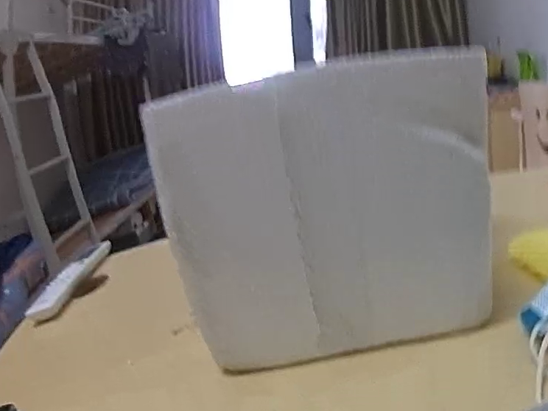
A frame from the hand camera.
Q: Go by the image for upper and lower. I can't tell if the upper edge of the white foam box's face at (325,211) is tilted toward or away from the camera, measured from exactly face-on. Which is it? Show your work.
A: Normal (right, down, forward): [-0.13, 0.29, -0.95]
Result: toward
